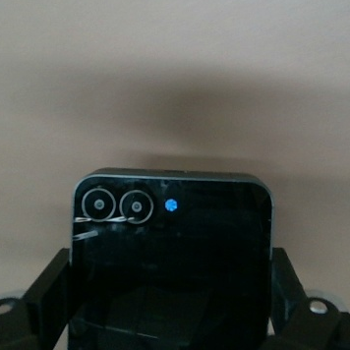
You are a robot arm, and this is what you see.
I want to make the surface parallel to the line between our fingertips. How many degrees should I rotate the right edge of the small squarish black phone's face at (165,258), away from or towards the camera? 0 deg
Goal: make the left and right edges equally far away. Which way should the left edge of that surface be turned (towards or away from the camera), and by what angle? turn it towards the camera by 4 deg
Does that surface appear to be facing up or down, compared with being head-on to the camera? down
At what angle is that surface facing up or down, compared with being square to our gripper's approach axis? up by 4 deg
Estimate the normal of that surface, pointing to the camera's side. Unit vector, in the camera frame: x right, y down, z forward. (-0.05, 0.16, -0.99)
